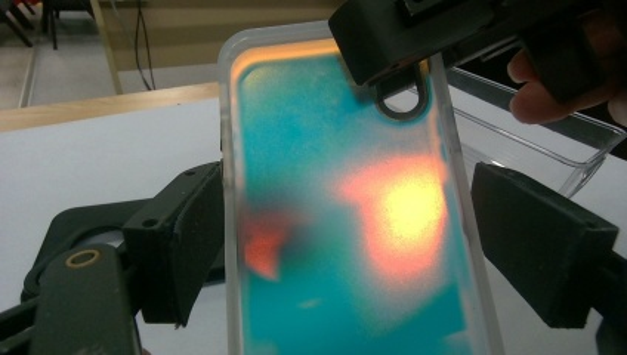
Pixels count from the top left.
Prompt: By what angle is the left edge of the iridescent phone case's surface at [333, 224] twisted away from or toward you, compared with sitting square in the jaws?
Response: 2 degrees away from me

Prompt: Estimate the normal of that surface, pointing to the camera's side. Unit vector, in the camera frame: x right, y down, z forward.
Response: x=-0.03, y=-0.24, z=-0.97

